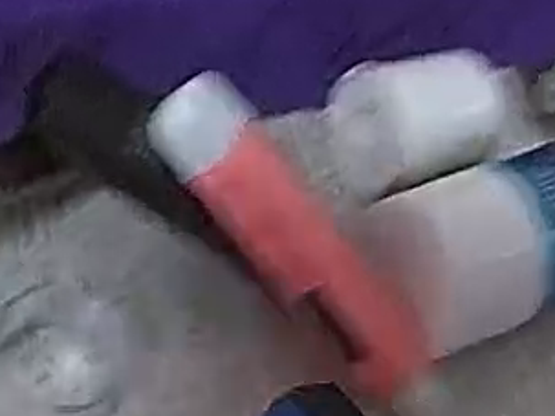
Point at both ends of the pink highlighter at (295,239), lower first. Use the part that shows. (418,384) and (167,97)
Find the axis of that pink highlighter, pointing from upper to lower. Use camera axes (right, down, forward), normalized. (0.65, 0.71, 0.28)
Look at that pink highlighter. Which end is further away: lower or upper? Lower.
